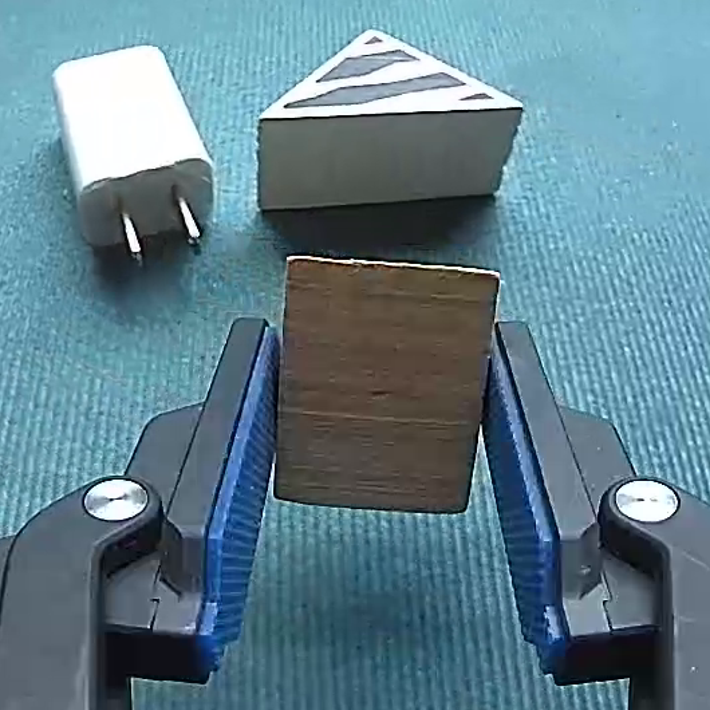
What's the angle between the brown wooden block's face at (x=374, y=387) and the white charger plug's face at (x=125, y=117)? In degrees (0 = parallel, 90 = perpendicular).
52 degrees
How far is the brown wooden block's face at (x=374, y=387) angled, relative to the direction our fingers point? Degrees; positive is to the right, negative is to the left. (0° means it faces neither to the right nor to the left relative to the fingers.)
-2
